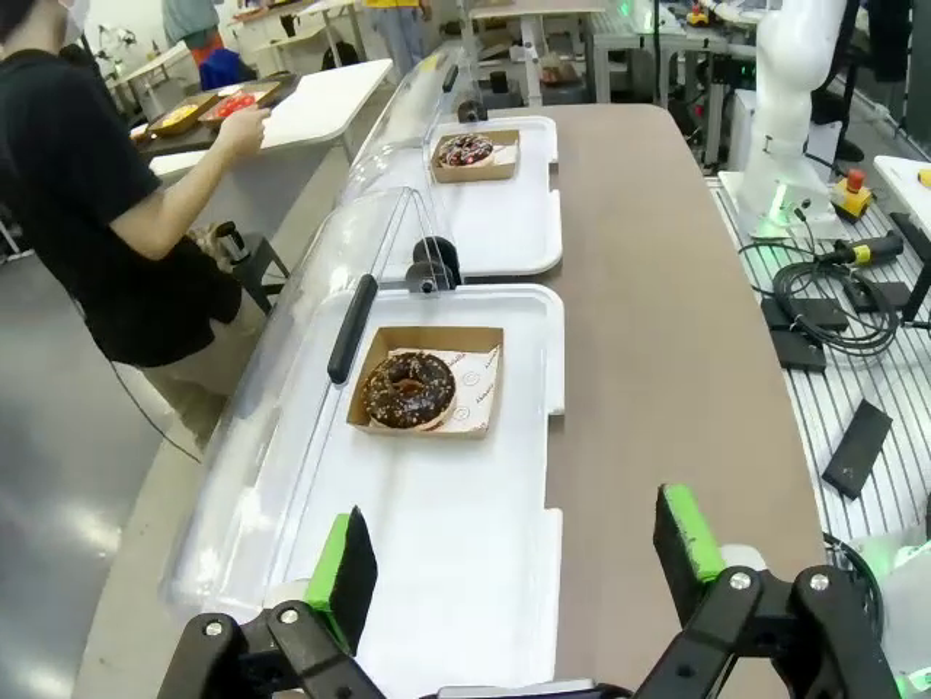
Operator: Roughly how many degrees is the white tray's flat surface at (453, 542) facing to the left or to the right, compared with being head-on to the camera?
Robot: To the left by 12°.
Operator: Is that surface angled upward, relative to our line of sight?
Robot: Yep.
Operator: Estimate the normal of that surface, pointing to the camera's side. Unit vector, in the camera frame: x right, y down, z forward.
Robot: x=-0.17, y=-0.67, z=-0.72
